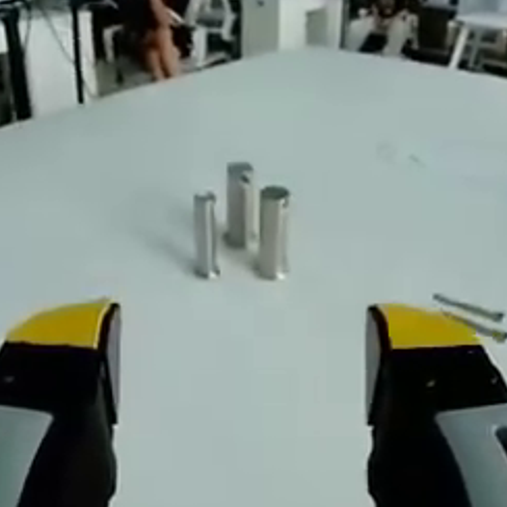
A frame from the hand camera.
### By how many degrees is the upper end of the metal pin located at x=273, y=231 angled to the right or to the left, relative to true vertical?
2° left.

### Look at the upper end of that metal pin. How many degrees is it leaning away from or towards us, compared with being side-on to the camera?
32° towards.

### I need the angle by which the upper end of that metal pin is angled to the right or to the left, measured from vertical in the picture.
2° right.

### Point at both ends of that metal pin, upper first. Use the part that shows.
x=274, y=185 and x=271, y=277

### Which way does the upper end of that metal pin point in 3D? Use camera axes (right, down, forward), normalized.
(0.01, -0.82, -0.57)

